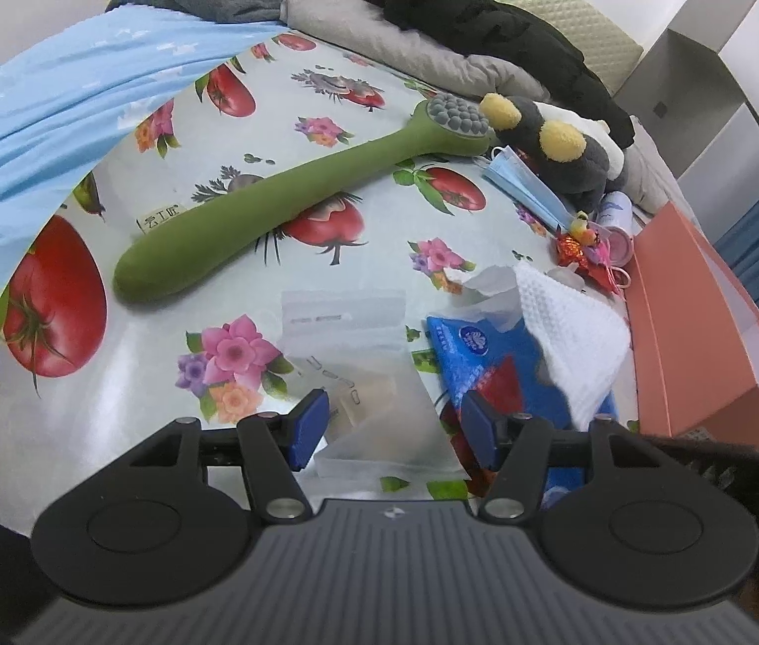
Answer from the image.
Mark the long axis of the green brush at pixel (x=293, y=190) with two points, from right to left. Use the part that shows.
(x=484, y=113) and (x=118, y=297)
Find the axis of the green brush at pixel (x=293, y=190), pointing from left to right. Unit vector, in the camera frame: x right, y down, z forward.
(0.52, -0.57, 0.64)
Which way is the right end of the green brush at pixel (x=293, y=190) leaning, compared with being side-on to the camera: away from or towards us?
Away from us
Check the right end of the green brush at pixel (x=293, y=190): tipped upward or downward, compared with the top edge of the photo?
Upward
